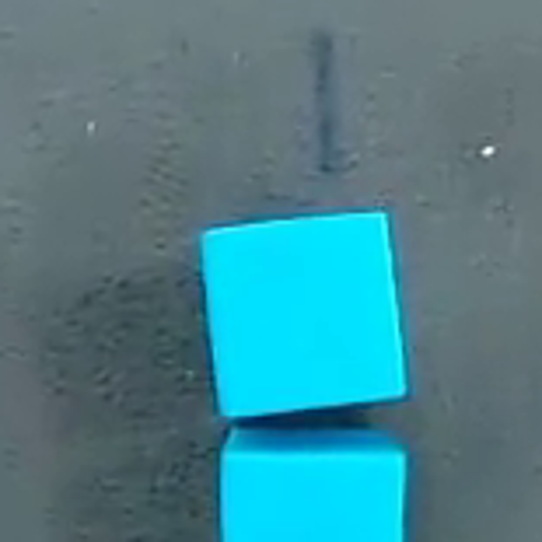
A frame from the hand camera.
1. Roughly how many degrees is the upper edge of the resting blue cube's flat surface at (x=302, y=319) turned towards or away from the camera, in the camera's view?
4° away from the camera
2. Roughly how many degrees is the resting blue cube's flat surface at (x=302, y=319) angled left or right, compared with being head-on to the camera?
2° right
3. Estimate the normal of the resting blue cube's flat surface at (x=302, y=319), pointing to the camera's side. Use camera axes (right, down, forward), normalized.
[0.00, -0.13, -0.99]
